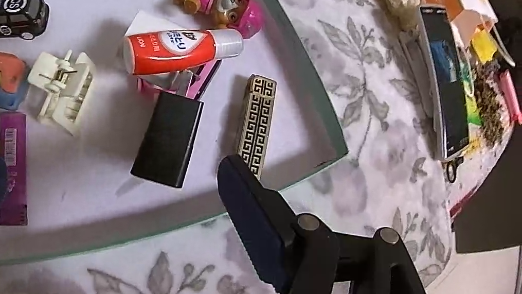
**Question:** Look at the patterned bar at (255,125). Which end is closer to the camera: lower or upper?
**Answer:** The lower end

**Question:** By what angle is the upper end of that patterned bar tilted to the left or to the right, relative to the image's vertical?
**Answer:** To the right by 8°

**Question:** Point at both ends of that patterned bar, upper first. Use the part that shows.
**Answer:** (261,75) and (247,175)

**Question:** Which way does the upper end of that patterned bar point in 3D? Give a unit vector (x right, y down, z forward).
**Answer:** (0.12, -0.95, 0.29)

